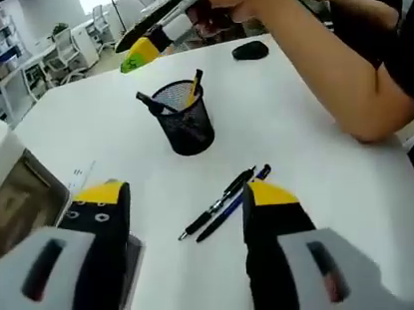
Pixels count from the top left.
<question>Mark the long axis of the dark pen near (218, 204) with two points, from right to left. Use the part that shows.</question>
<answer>(253, 166) and (179, 239)</answer>
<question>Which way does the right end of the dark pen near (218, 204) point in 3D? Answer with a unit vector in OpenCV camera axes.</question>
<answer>(0.69, -0.66, 0.31)</answer>
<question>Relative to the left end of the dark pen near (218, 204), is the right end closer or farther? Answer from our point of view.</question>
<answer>farther</answer>
